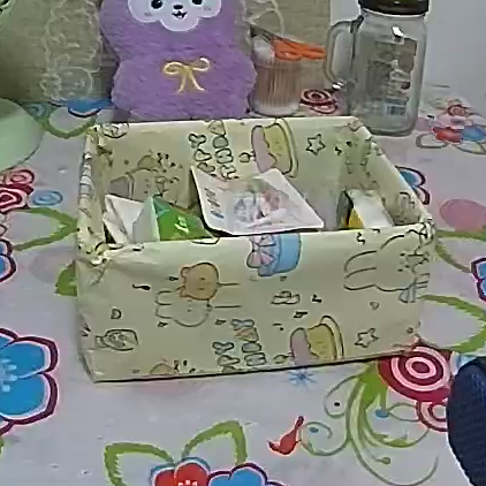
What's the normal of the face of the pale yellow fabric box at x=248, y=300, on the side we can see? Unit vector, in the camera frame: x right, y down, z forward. x=0.19, y=0.57, z=-0.80
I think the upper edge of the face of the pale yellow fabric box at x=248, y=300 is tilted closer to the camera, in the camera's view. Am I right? yep
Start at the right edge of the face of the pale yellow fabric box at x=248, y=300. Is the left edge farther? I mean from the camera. nope
